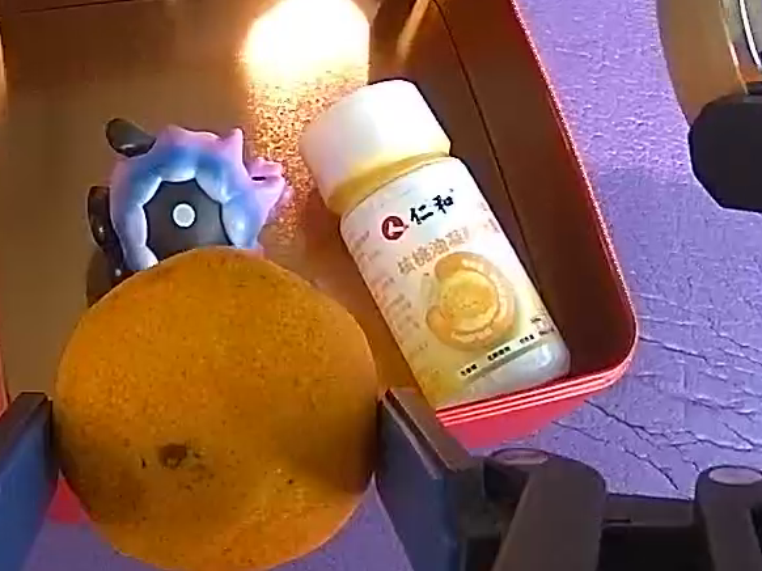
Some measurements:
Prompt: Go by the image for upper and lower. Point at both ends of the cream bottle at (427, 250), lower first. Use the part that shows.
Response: (501, 408) and (349, 93)

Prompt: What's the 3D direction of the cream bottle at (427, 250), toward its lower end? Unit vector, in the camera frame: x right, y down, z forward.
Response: [0.41, 0.88, -0.24]

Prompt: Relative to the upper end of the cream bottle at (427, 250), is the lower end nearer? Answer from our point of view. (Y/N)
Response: Y

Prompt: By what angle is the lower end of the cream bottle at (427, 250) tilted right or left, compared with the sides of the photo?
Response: 26 deg right

